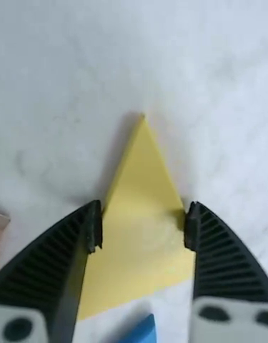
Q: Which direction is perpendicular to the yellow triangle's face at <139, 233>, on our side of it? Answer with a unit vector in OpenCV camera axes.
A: (0.05, 0.36, -0.93)
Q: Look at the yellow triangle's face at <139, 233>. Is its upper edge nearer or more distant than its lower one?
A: Nearer.
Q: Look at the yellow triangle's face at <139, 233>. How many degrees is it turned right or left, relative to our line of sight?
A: Right by 4°.
